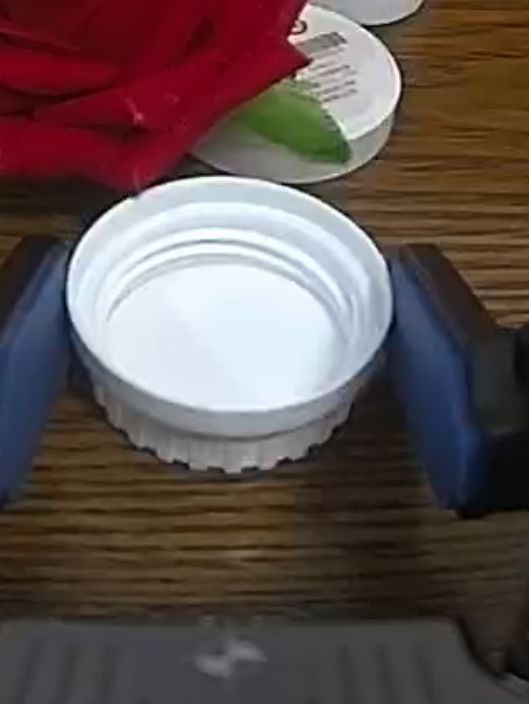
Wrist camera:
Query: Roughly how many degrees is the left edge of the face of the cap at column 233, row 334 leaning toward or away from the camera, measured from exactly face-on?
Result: 1° toward
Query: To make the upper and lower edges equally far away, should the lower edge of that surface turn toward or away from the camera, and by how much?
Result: turn it 24° away from the camera
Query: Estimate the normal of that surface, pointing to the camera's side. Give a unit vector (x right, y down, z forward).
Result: (0.04, -0.39, -0.92)
